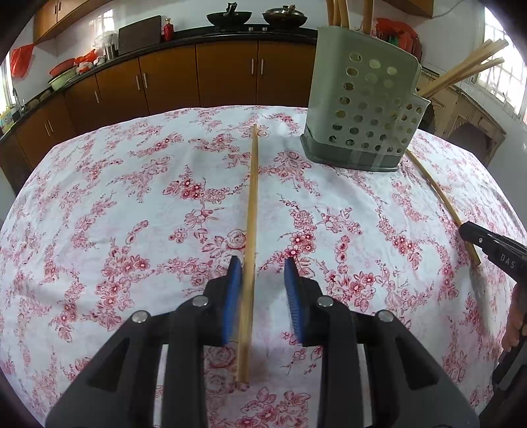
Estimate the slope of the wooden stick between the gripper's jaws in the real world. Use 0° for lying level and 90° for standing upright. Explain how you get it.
Ends: upper x=257, y=124; lower x=244, y=382
Axis, lower to upper (right, down, forward): x=0.01, y=-0.76, z=0.65
Up: x=0.05, y=-0.63, z=-0.78
Result: 2 degrees
